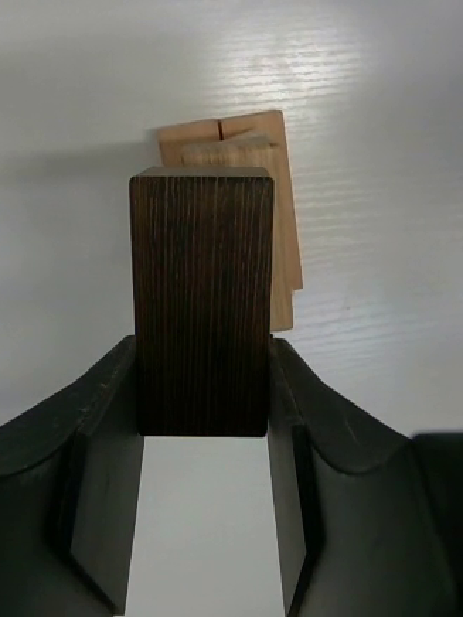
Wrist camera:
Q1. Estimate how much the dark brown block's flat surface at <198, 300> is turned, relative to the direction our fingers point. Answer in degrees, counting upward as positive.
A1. 32

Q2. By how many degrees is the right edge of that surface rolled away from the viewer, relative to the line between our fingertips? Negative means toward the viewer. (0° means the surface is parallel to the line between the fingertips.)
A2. 0

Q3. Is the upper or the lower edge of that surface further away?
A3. lower

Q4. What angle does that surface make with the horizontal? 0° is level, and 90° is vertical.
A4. 4 deg

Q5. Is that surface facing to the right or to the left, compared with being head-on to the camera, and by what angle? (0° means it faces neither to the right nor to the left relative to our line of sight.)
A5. 3 deg left

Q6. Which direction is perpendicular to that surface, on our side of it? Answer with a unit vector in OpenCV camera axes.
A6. (0.00, 0.36, -0.93)

